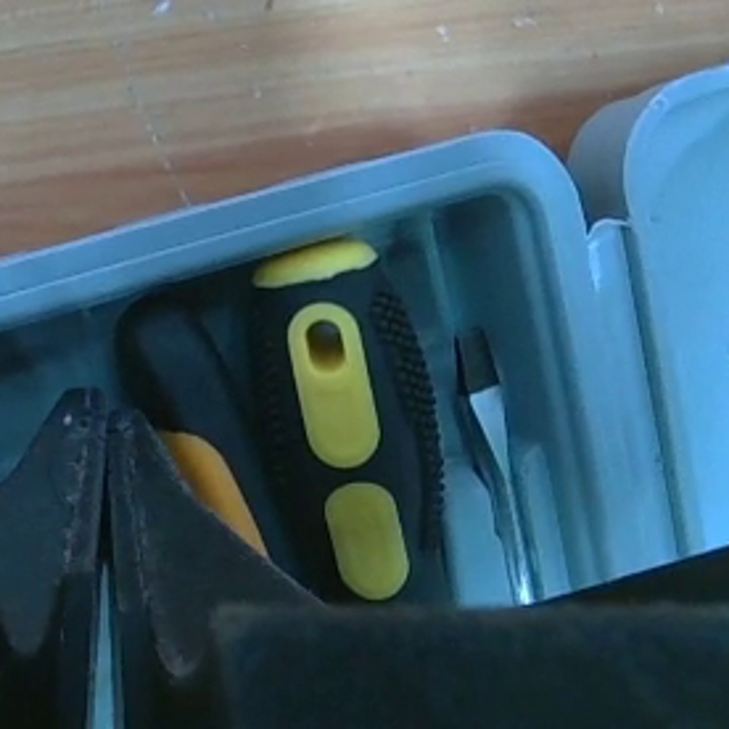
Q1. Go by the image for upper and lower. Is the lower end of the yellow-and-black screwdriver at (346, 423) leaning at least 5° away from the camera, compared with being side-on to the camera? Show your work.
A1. Ends: lower (382, 611); upper (311, 244)
Axis, upper to lower (right, down, forward): x=0.17, y=0.96, z=0.22
Result: yep

